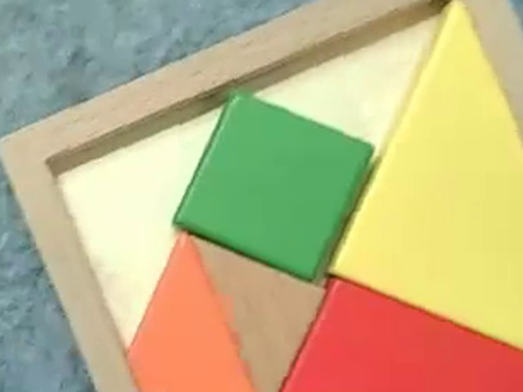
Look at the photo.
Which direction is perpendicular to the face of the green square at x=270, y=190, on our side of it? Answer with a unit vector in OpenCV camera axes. (0.15, -0.13, -0.98)
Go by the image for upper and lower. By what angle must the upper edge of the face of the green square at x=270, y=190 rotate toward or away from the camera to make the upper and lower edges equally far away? Turn it 8° toward the camera
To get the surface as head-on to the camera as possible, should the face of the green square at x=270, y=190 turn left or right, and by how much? Turn it 9° left
